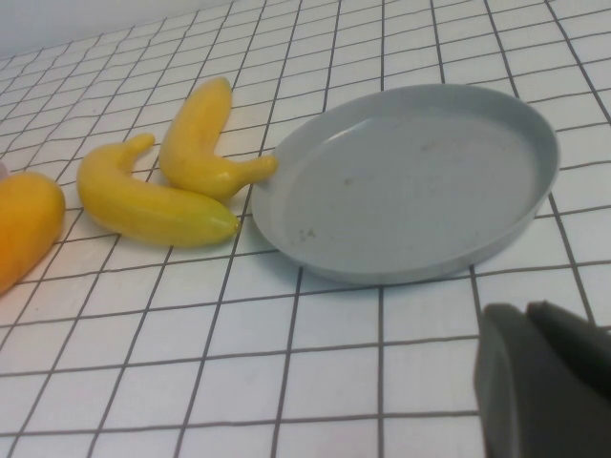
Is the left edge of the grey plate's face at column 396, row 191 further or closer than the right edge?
further
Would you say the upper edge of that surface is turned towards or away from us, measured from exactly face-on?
away from us
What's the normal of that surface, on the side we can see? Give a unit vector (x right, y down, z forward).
x=-0.30, y=-0.71, z=-0.63
